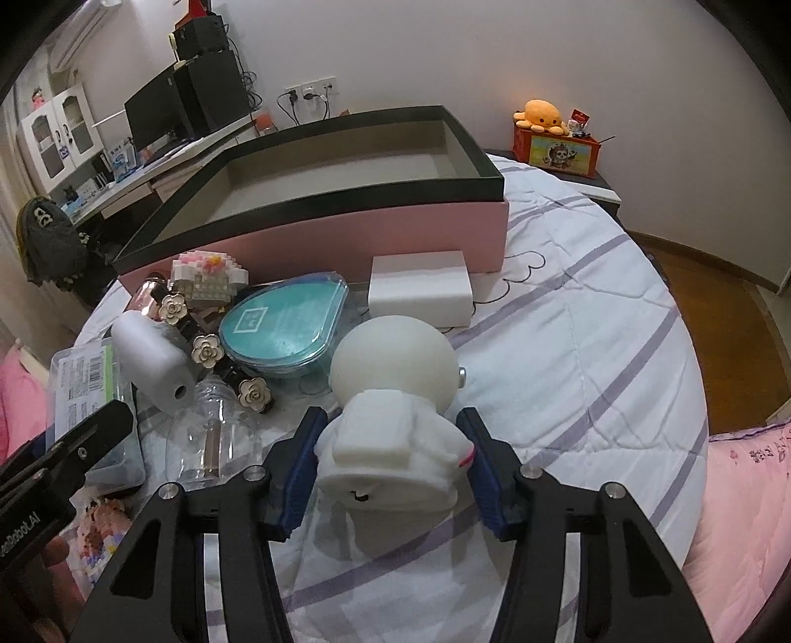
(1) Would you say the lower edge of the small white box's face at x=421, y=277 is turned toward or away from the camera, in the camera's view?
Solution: toward the camera
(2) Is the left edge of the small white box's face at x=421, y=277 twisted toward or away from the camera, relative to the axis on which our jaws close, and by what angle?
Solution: away from the camera by 7 deg
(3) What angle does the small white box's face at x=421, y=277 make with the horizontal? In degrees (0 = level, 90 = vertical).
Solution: 1 deg
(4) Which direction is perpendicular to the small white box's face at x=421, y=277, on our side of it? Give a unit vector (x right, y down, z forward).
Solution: x=-0.11, y=-0.65, z=-0.75
